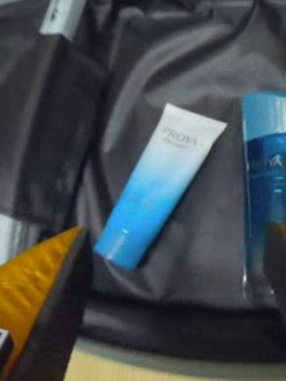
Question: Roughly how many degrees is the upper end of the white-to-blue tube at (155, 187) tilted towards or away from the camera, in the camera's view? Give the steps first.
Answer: Ends: upper (197, 111); lower (111, 262)
Axis, lower to upper (right, down, forward): [0.45, -0.90, -0.02]
Result: 0 degrees

